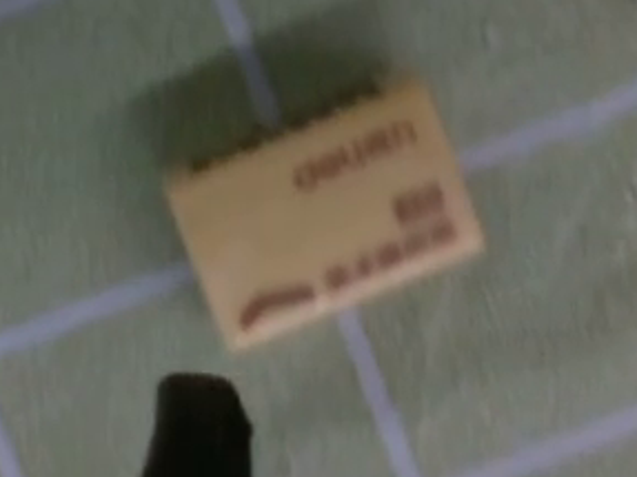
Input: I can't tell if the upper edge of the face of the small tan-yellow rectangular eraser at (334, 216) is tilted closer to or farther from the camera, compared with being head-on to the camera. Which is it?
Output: Closer.
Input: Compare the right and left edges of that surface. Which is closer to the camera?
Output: Left.
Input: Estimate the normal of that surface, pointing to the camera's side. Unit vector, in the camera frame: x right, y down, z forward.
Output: [0.19, 0.21, -0.96]
